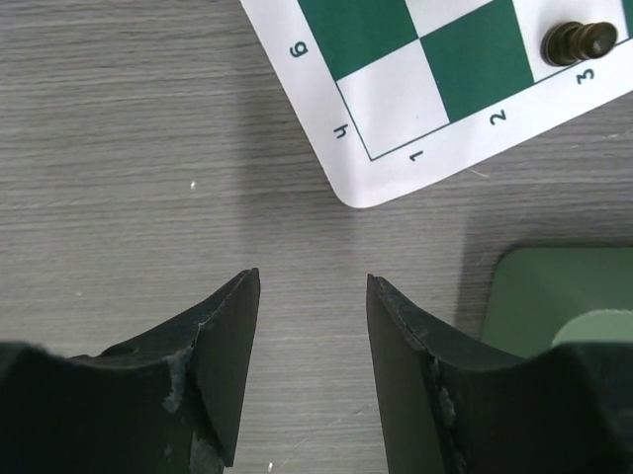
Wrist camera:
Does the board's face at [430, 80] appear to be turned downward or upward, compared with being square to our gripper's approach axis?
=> Up.
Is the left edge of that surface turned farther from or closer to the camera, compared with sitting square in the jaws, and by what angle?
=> Farther by 1°.
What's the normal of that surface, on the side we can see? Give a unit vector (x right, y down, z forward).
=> x=-0.02, y=0.38, z=-0.92
